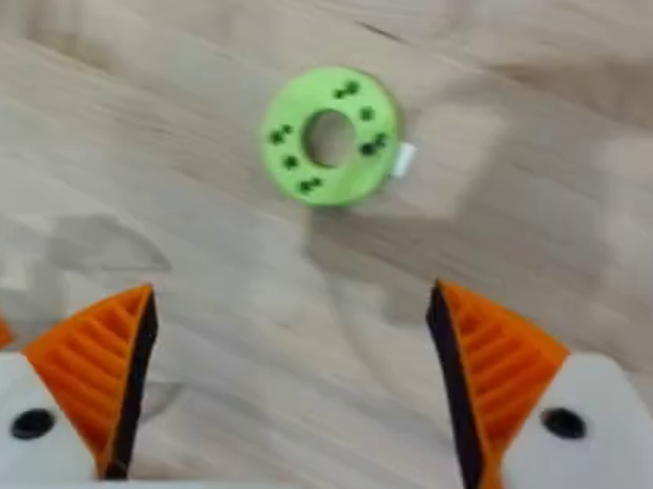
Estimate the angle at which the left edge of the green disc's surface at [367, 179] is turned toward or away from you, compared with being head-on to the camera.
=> away from me by 7 degrees
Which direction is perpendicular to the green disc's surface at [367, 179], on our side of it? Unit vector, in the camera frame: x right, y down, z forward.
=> [-0.19, 0.17, -0.97]
